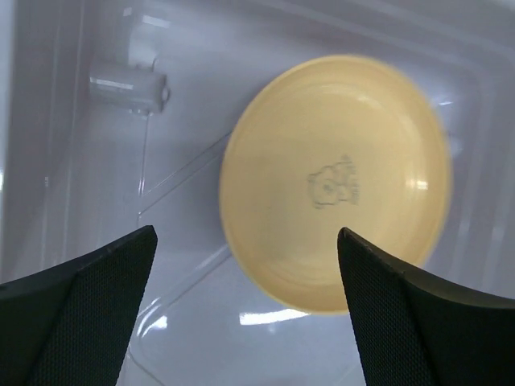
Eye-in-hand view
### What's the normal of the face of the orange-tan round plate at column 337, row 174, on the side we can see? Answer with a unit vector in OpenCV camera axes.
(0.28, 0.20, -0.94)

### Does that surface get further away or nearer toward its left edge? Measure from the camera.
Nearer

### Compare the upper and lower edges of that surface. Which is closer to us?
The upper edge

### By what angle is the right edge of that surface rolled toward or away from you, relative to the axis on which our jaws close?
Away from me by 16 degrees

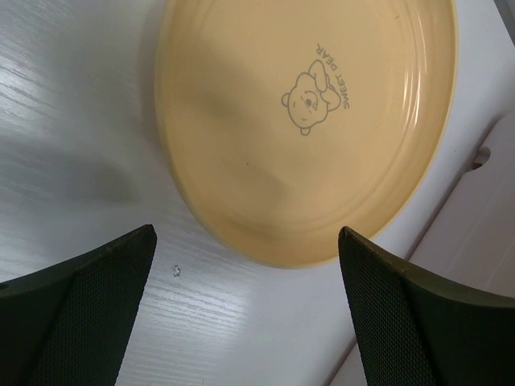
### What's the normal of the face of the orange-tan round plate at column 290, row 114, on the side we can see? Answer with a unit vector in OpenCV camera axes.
(0.47, 0.29, -0.83)

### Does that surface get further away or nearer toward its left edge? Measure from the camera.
Nearer

